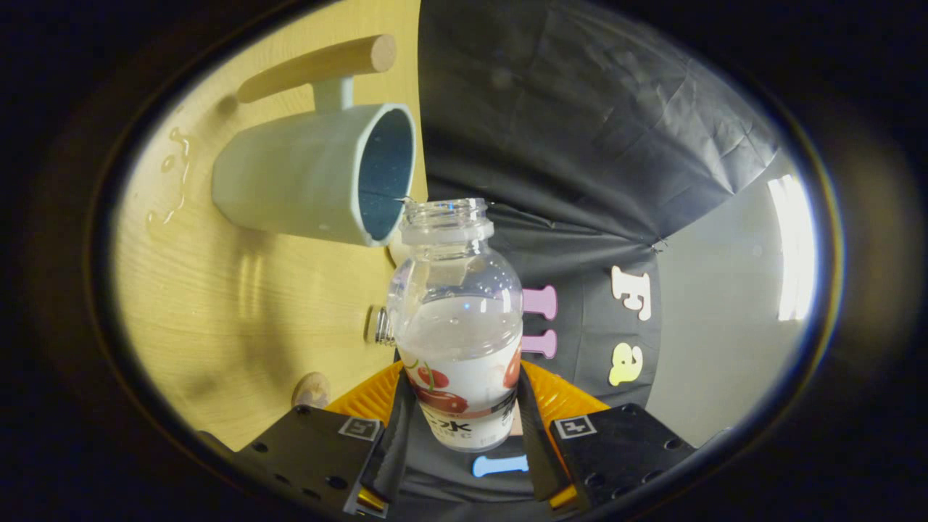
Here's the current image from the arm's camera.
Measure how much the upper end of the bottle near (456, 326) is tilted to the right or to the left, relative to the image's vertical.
6° left
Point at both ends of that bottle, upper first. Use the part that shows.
(445, 198) and (472, 452)
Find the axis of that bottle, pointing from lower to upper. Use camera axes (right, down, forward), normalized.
[-0.07, -1.00, -0.04]
